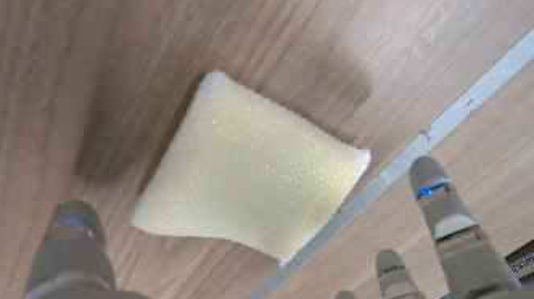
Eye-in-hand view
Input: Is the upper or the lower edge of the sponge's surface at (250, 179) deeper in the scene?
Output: The lower edge.
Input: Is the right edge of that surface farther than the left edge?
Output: Yes.
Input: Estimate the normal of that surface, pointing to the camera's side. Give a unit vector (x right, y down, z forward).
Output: x=0.36, y=0.58, z=-0.73
